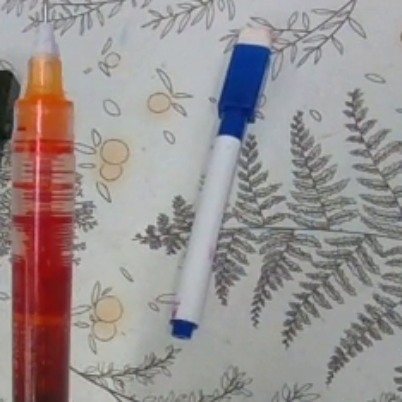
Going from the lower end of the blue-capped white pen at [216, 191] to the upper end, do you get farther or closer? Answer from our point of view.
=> Farther
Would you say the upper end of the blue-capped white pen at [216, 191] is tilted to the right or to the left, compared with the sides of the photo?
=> Right
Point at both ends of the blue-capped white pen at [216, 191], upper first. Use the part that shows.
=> [258, 27] and [178, 338]
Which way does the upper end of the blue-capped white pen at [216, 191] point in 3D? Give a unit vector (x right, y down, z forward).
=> (0.22, -0.91, 0.35)
